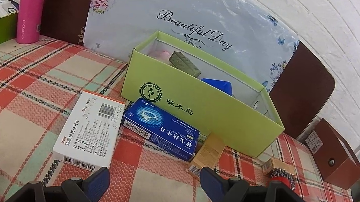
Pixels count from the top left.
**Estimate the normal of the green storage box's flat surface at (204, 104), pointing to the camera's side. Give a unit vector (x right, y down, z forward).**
(-0.15, 0.52, -0.84)

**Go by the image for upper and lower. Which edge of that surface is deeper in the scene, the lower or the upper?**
the lower edge

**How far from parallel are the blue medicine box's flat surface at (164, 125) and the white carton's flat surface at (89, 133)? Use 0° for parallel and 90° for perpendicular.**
2 degrees

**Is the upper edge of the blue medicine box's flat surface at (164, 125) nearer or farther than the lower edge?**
farther

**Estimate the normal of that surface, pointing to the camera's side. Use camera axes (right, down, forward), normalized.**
(0.42, -0.73, -0.54)

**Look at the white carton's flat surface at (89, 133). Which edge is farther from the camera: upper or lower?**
the upper edge

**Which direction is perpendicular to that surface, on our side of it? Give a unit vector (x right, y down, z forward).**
(0.45, -0.72, -0.52)

